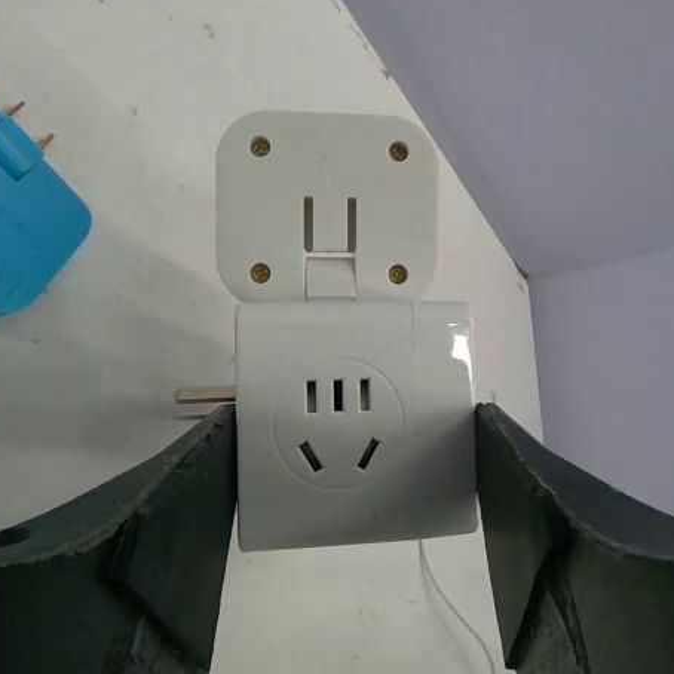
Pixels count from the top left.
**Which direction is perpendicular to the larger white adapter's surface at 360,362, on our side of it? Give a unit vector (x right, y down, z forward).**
x=0.08, y=-0.08, z=-0.99

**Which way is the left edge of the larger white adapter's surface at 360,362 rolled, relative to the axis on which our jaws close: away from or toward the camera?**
toward

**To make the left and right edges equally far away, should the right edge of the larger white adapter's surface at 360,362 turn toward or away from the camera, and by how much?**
turn it toward the camera by 7 deg

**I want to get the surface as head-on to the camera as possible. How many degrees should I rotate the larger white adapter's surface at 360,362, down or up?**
turn it down by 2 deg

